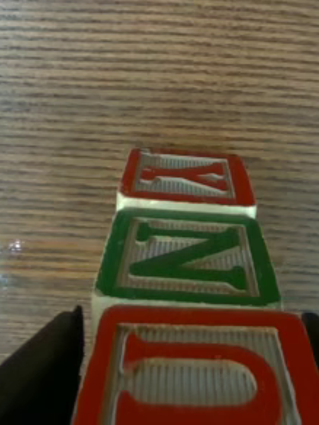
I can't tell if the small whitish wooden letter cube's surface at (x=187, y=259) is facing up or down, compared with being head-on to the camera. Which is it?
Up.
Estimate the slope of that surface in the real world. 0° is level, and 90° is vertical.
90 degrees.
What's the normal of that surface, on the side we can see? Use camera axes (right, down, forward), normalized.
(0.05, -0.88, -0.47)
